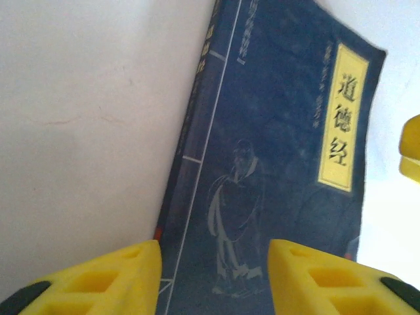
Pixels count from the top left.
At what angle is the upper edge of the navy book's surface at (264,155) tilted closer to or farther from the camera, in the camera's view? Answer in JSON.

{"direction": "farther", "degrees": 3}

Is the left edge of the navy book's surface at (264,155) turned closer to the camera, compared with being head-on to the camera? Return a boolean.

True

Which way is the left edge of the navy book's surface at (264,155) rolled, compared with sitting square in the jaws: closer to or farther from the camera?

Closer

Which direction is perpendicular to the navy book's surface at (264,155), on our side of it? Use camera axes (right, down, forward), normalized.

[0.49, -0.04, -0.87]

